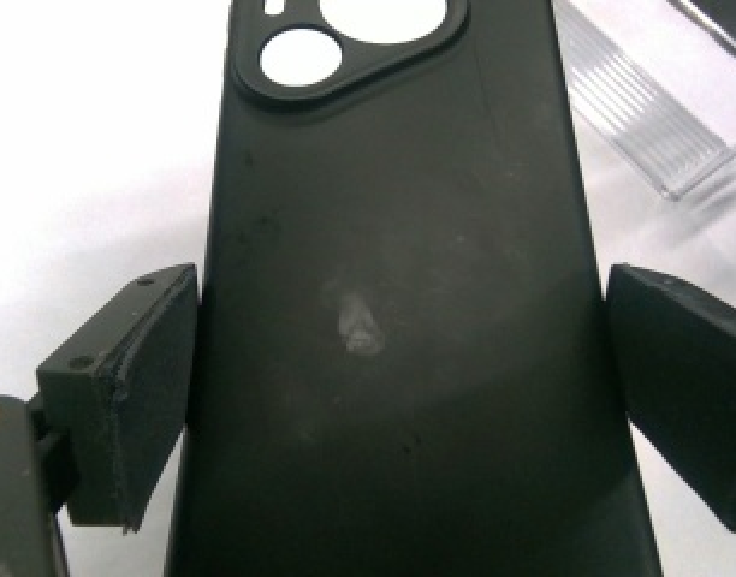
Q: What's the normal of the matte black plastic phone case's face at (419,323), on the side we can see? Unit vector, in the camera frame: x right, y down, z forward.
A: x=-0.01, y=-0.33, z=-0.95
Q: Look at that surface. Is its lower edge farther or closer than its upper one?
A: Closer.
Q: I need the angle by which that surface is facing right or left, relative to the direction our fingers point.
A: 3 degrees left.
